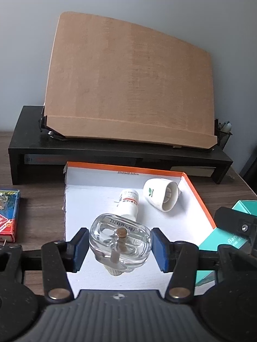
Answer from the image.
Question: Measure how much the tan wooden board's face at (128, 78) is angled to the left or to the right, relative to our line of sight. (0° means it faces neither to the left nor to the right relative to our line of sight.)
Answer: right by 25 deg

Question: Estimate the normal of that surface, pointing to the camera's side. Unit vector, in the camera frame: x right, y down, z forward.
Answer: (0.39, 0.08, -0.92)

